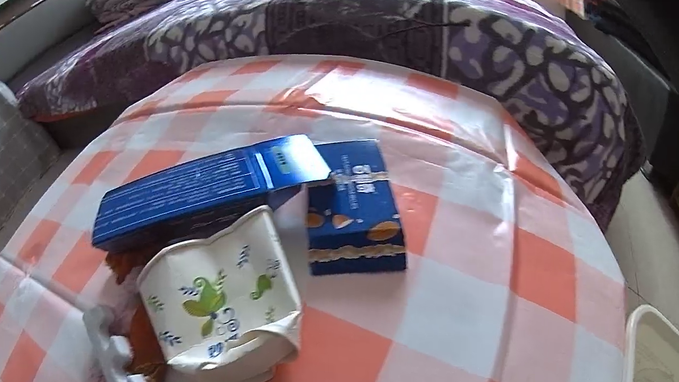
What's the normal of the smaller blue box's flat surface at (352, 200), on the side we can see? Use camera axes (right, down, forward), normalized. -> (-0.09, -0.73, -0.68)
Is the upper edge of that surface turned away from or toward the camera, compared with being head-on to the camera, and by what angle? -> 46° away
